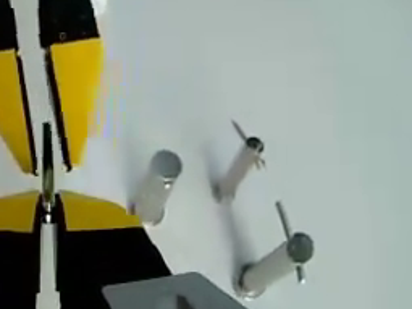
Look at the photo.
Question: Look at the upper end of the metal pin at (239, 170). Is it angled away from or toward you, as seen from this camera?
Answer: toward

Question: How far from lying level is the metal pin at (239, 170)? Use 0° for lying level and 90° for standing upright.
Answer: 88°

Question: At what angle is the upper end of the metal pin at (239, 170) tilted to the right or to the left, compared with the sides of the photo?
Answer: 36° right

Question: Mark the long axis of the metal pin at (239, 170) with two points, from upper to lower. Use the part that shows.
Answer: (260, 140) and (217, 200)

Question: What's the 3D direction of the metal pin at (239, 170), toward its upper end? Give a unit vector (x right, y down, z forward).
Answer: (0.30, -0.54, -0.79)

